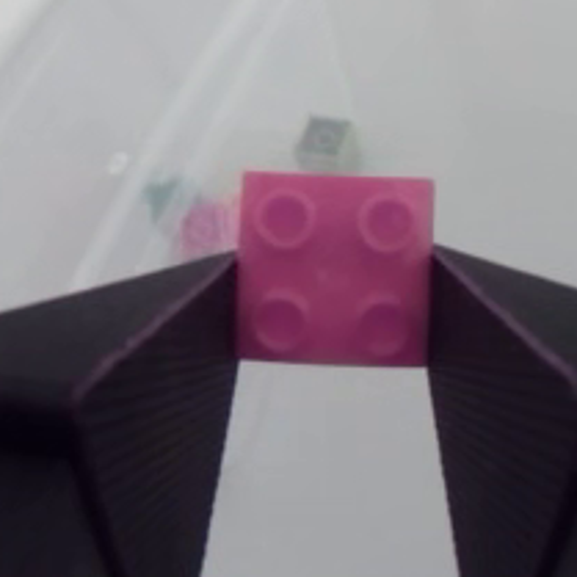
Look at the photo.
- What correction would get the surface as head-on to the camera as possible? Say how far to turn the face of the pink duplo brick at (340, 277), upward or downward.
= Turn it 5° upward.
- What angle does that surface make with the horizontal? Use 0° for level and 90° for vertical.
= 34°.
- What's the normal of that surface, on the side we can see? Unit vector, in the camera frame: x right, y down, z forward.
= [-0.10, 0.10, -0.99]
